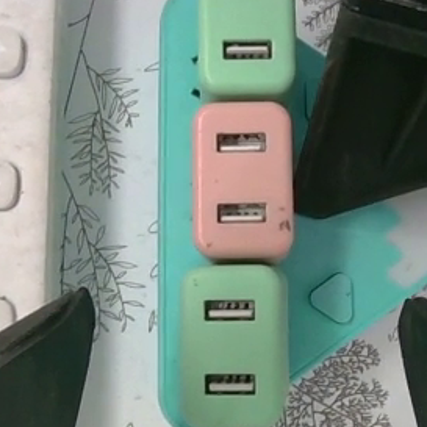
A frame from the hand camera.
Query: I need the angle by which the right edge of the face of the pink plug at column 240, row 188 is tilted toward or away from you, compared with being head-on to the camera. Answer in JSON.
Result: {"direction": "toward", "degrees": 3}
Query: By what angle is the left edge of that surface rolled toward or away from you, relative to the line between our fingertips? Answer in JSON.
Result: {"direction": "away", "degrees": 2}
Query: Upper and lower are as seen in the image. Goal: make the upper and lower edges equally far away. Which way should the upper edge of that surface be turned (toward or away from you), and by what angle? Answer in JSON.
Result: {"turn": "toward", "degrees": 5}
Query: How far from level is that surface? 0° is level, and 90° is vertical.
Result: 16°
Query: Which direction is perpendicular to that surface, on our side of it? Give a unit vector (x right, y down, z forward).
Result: (-0.10, -0.04, -0.99)
